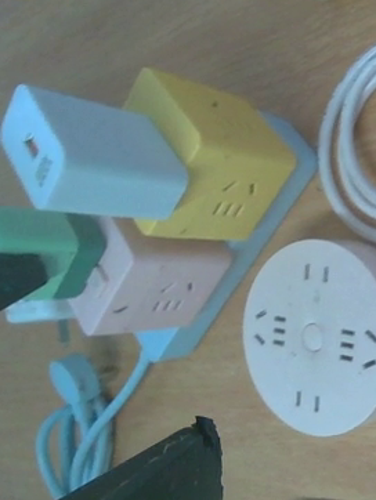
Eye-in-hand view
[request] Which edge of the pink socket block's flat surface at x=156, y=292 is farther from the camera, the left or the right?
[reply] The right edge
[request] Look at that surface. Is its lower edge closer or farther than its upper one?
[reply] Farther
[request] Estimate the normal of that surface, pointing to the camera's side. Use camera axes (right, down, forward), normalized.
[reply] [0.44, 0.67, -0.60]
